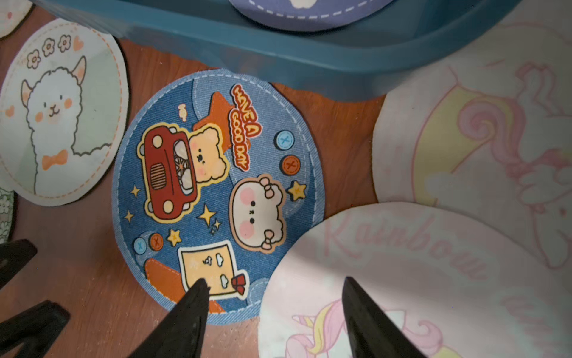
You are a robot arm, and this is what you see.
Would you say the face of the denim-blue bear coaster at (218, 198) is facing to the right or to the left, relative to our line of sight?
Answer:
left
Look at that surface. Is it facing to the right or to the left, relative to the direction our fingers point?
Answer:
left
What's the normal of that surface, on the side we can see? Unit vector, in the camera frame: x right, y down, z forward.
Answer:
[-0.18, -0.02, -0.98]
